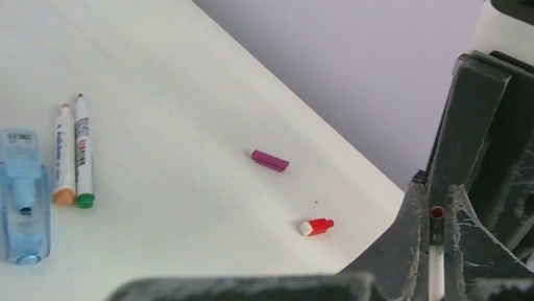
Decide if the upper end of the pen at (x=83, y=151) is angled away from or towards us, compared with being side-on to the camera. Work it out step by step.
Ends: upper (x=81, y=94); lower (x=85, y=207)
Axis, lower to upper (right, down, forward): [-0.25, -0.67, 0.70]
Result: away from us
